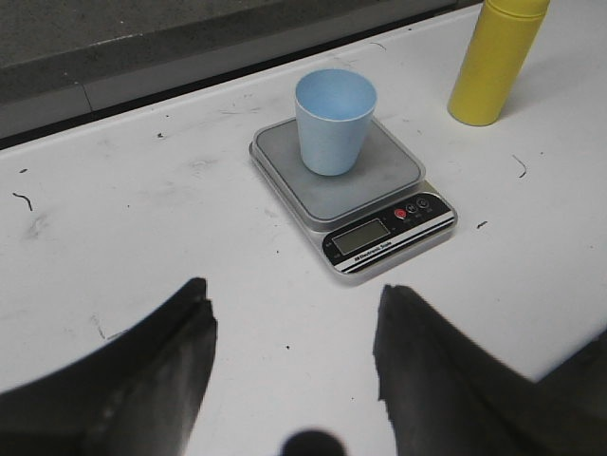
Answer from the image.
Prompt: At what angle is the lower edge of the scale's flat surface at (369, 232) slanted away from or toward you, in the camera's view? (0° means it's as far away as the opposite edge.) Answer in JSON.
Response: {"direction": "toward", "degrees": 32}

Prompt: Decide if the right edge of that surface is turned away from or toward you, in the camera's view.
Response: Away

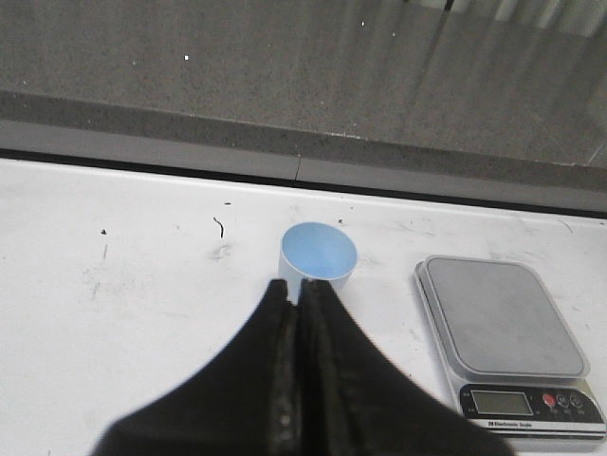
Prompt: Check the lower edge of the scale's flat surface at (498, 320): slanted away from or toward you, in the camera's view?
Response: Toward

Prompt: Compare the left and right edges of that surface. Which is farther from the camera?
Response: Right

